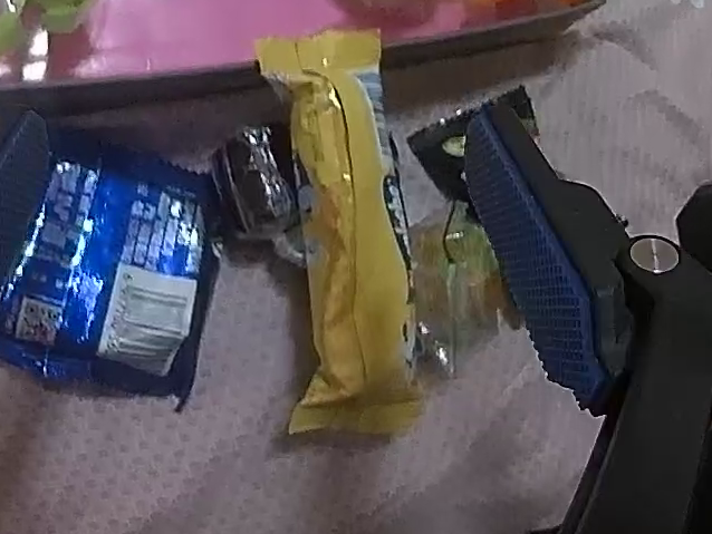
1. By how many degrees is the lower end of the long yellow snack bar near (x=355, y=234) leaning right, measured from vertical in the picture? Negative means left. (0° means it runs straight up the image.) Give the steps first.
Ends: lower (x=373, y=435); upper (x=333, y=30)
Result: 6
